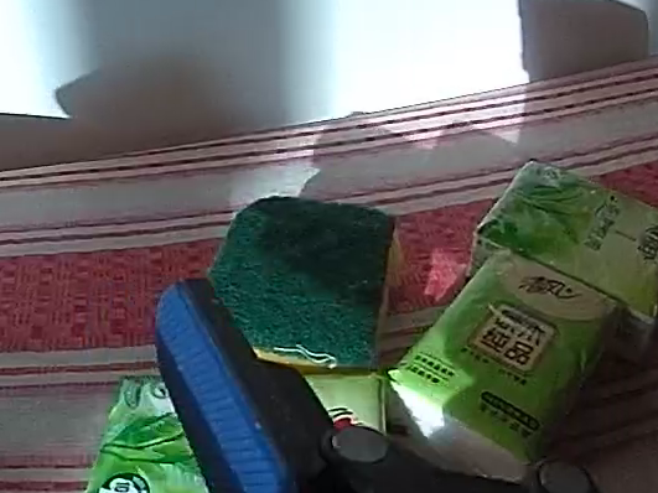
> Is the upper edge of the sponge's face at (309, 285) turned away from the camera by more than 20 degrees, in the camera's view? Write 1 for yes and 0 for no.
1
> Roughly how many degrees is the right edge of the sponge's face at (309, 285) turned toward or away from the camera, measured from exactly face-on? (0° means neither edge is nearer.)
Away by 5 degrees
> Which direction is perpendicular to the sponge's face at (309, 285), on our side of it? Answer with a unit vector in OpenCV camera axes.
(0.07, -0.74, -0.67)
